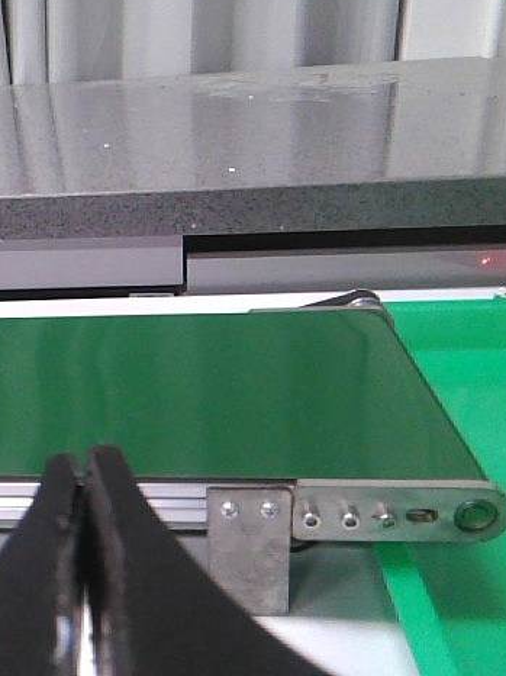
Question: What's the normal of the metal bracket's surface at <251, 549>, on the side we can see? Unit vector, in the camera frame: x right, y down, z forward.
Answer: x=0.12, y=0.47, z=-0.87

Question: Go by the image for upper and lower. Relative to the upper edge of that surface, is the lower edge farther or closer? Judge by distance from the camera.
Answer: Farther.

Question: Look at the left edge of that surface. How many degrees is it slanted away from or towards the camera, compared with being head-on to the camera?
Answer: Towards by 7 deg.

